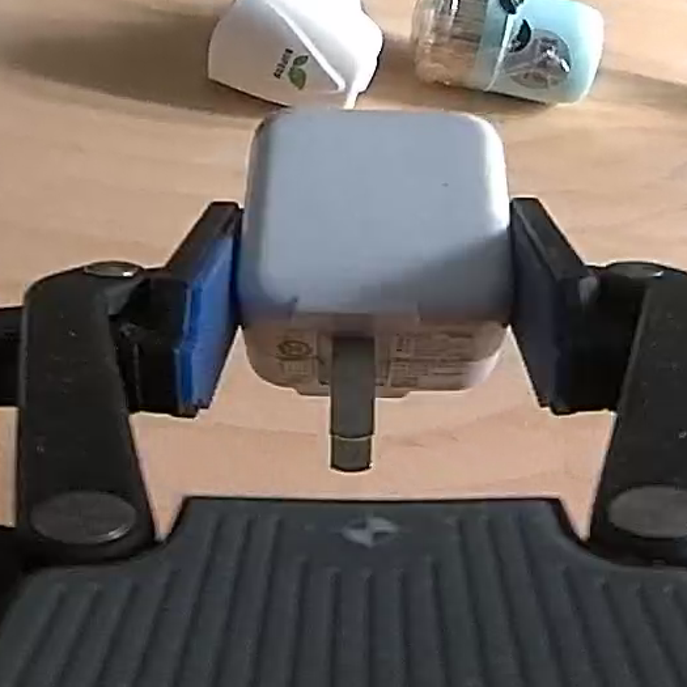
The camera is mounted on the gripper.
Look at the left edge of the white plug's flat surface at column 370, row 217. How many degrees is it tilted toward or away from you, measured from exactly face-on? toward me by 2°
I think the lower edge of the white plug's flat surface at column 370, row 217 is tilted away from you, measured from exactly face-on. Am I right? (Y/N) N
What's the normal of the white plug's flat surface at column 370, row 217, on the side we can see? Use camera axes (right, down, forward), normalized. [0.00, -0.47, -0.88]
